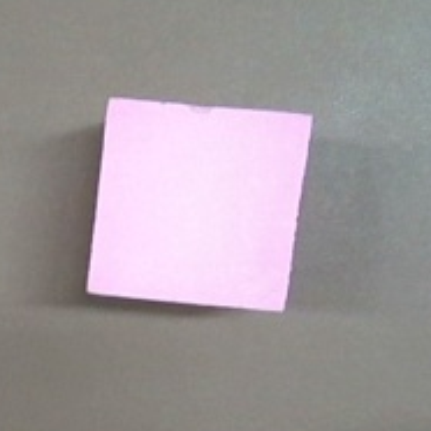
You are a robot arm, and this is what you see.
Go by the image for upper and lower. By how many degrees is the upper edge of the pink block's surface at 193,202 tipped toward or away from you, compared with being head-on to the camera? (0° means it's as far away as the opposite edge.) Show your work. Normal (right, down, forward): [0.06, -0.03, -1.00]
Result: Away by 2°.
